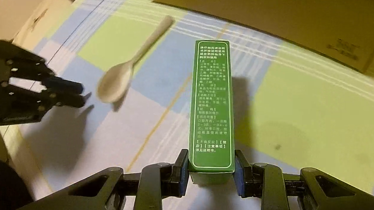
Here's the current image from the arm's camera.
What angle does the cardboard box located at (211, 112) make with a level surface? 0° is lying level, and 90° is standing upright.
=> 1°
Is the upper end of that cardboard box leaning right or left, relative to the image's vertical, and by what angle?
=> 0°
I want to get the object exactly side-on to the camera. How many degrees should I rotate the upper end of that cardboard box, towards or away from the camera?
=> Turn it towards the camera by 29°
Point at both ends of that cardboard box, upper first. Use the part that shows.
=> (211, 40) and (210, 184)
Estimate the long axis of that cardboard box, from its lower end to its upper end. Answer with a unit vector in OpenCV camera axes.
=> [0.06, -0.89, 0.46]
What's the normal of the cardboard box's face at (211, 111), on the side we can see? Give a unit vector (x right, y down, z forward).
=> [-0.12, -0.46, -0.88]
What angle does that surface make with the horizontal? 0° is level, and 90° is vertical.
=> 11°
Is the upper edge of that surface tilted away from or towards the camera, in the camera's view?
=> Away
